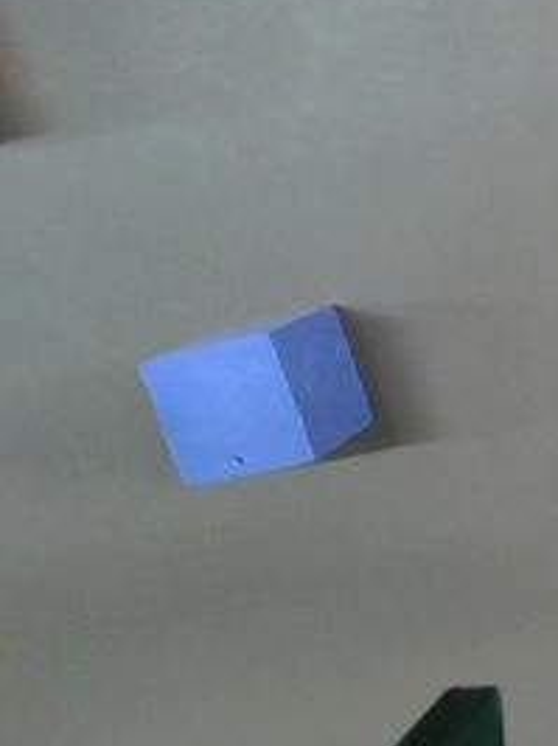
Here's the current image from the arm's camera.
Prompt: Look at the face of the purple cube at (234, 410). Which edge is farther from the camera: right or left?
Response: The left edge.

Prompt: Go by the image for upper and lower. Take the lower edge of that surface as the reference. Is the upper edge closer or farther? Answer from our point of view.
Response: Closer.

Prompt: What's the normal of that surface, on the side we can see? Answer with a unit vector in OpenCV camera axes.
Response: (-0.52, 0.27, -0.81)

